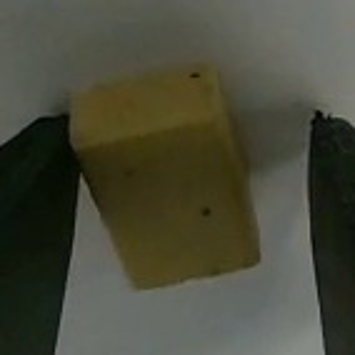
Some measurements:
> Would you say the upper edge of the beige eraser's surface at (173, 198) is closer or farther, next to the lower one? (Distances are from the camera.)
closer
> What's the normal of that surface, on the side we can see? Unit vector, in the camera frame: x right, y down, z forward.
[0.04, 0.68, -0.73]
